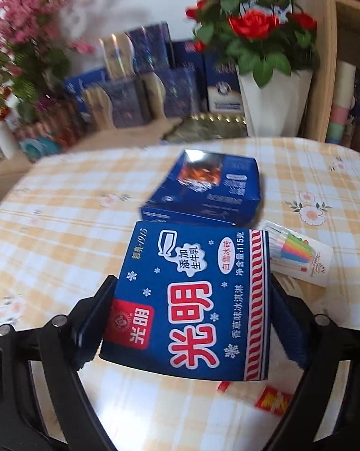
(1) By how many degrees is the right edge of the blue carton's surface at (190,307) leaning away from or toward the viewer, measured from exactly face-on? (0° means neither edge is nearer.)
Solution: 5° toward the viewer
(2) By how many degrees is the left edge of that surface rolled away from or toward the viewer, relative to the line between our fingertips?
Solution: 4° away from the viewer
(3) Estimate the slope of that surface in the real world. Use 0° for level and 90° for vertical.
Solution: 9°
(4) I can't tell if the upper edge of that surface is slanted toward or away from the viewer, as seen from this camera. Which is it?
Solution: away from the viewer
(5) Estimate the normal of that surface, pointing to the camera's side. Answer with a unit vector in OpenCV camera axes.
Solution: [-0.12, -0.54, -0.83]
